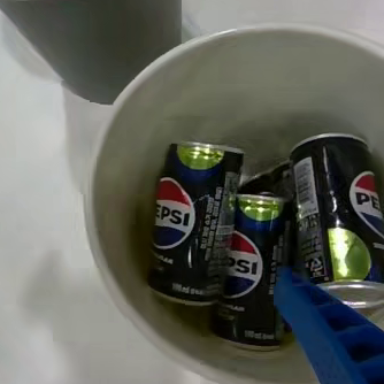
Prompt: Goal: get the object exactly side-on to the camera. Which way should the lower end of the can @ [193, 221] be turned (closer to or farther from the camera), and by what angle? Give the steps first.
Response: Ends: lower [182, 302]; upper [204, 143]
Axis, upper to lower (right, down, forward): x=-0.14, y=0.99, z=-0.07
Result: Turn it 1 deg farther from the camera

